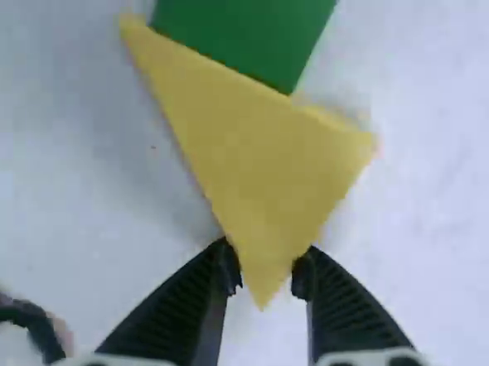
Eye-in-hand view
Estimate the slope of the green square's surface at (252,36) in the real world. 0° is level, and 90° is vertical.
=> 3°.
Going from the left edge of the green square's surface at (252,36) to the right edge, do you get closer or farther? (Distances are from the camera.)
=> Closer.
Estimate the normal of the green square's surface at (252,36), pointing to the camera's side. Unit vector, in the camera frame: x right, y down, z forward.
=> (-0.18, 0.47, -0.87)
